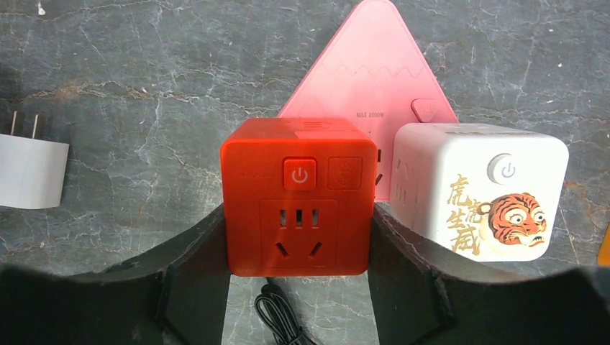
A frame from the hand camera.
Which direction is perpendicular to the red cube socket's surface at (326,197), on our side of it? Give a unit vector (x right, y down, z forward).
[0.05, 0.23, -0.97]

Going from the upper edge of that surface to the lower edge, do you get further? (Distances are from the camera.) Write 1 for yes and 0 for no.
1

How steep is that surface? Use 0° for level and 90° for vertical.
13 degrees

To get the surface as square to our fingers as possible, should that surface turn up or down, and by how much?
turn it down by 38 degrees

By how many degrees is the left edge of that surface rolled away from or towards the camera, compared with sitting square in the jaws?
towards the camera by 3 degrees

